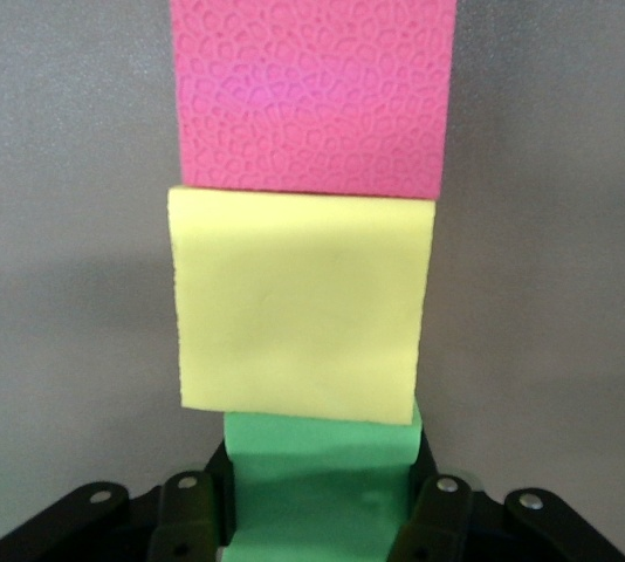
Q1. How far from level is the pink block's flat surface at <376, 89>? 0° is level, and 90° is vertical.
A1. 2°

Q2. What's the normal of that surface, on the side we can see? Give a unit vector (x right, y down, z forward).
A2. (-0.11, 0.29, -0.95)

